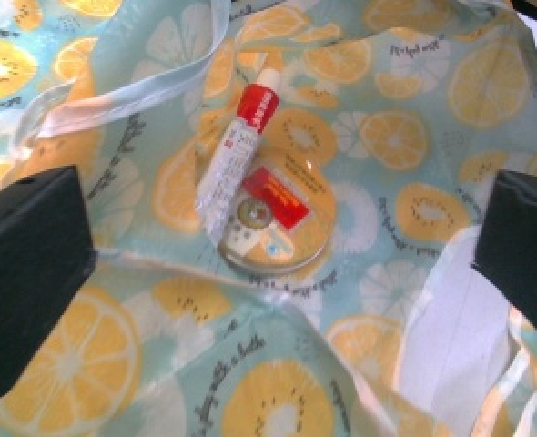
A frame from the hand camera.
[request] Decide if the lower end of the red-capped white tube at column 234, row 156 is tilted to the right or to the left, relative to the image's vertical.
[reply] Left.
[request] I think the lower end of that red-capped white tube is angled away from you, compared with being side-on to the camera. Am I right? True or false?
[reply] False.
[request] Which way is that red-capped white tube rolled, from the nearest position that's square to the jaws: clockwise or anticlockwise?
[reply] Clockwise.
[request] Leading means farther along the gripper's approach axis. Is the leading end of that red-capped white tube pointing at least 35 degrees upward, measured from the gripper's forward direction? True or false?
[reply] True.
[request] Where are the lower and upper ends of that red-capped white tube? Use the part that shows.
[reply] column 197, row 237 and column 272, row 71
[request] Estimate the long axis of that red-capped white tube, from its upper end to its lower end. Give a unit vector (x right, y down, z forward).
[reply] [-0.33, 0.87, -0.37]
